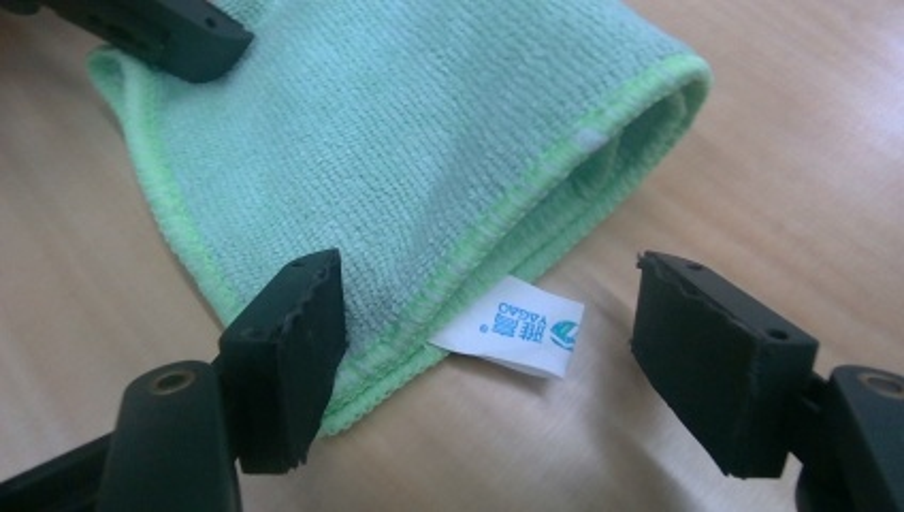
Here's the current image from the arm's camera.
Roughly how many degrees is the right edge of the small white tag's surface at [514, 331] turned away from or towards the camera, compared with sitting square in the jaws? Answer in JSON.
{"direction": "towards", "degrees": 3}
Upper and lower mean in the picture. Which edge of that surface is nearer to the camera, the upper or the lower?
The lower edge.
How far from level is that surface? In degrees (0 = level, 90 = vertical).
1°.
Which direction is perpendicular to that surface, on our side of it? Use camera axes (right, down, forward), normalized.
[-0.04, -0.39, -0.92]
